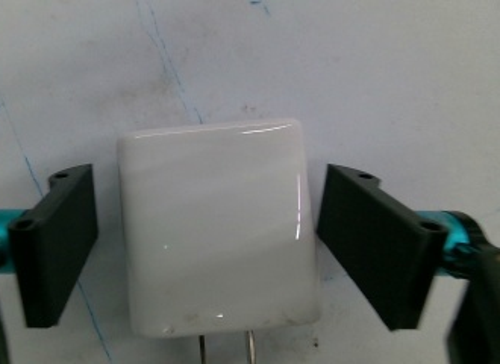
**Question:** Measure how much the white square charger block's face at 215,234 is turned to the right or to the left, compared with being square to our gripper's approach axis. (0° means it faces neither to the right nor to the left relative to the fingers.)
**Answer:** 0 degrees

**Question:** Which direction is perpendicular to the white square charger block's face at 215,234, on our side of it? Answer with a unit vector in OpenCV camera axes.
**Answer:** x=0.22, y=-0.08, z=-0.97

